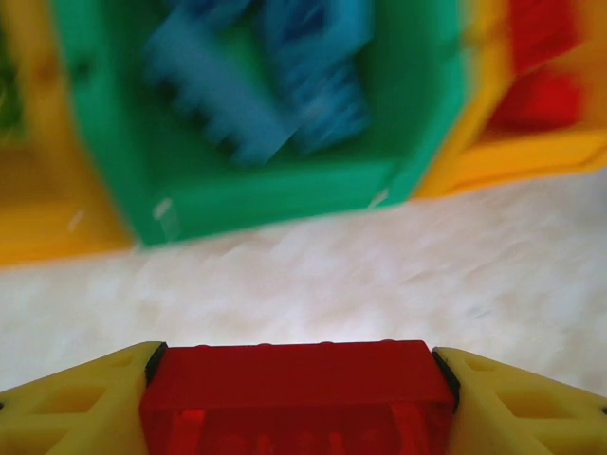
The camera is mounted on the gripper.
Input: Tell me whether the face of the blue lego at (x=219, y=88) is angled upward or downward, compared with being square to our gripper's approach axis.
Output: upward
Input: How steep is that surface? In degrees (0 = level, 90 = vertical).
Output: 1°
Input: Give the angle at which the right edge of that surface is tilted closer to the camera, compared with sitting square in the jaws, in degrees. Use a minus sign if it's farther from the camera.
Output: -14
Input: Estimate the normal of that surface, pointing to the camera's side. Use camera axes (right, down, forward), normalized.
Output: (0.25, 0.13, -0.96)
